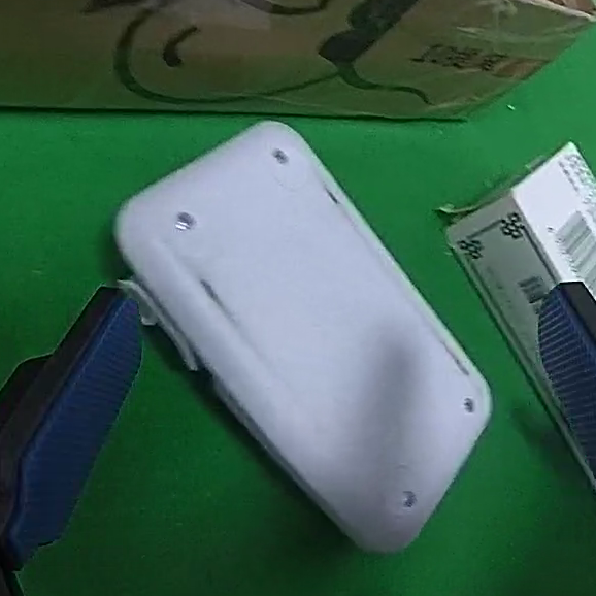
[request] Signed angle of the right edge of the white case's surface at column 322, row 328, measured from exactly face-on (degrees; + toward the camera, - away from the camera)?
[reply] -35
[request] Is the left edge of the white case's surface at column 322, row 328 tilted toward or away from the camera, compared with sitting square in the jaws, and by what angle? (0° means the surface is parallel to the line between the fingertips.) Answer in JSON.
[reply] {"direction": "toward", "degrees": 34}
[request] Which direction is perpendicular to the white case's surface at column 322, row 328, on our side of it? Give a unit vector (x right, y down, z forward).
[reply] (0.53, -0.25, -0.81)
